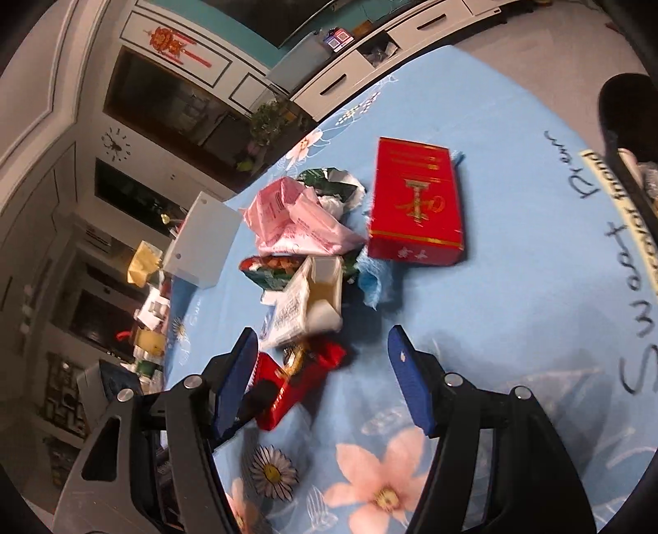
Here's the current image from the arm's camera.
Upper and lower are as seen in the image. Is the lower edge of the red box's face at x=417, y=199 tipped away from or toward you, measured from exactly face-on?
toward
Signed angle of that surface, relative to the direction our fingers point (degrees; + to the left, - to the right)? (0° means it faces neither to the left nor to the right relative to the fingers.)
7
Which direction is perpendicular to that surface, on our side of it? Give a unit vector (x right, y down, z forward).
(-0.09, -0.37, -0.92)
